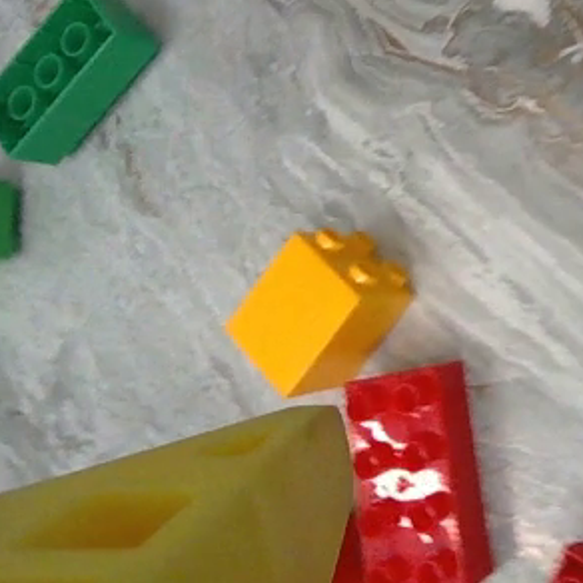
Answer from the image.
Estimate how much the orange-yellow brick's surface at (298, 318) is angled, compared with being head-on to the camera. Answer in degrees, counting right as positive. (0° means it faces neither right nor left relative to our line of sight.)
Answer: -37
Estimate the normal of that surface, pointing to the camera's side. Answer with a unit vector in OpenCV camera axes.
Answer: [-0.61, 0.00, -0.79]
